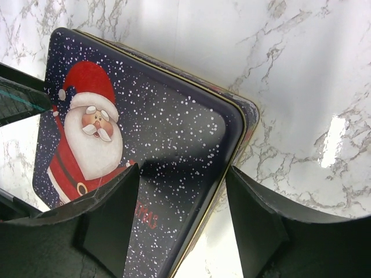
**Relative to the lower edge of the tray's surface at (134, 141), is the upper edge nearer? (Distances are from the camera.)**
Yes.

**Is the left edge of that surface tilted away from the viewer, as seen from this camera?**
Yes.

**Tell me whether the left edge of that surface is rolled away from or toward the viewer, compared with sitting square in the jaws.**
Away.

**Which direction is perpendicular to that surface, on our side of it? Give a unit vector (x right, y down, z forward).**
(-0.50, 0.14, -0.86)

